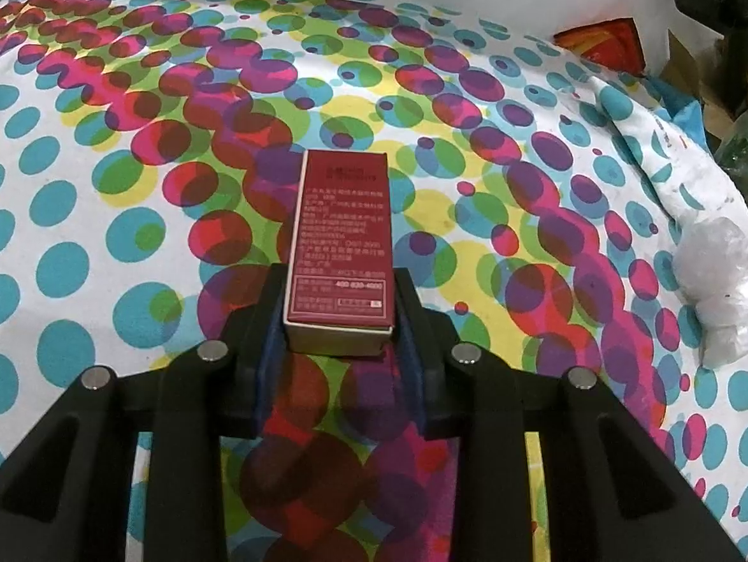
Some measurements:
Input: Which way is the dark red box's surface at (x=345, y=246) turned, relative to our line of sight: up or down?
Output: up
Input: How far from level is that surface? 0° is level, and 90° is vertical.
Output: 6 deg
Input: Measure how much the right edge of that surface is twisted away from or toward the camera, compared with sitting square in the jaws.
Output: away from the camera by 1 deg
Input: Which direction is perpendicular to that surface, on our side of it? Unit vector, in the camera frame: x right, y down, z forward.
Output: (0.10, -0.41, -0.91)
